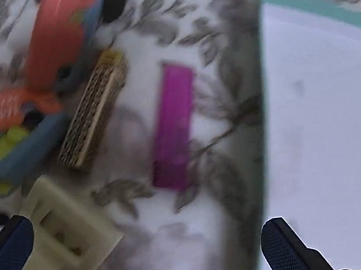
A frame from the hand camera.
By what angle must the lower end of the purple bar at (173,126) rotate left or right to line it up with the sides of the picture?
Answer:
Turn it 5 deg right
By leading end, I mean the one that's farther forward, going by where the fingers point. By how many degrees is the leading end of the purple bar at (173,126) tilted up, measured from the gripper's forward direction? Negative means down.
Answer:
56
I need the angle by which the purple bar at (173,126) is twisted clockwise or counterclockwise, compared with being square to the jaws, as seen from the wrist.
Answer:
8 deg clockwise
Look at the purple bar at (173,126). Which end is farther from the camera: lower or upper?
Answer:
The upper end
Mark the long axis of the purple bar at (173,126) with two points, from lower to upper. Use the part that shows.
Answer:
(167,189) and (179,63)
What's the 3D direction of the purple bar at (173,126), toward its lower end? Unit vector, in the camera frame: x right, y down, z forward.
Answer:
[-0.08, 0.93, -0.35]
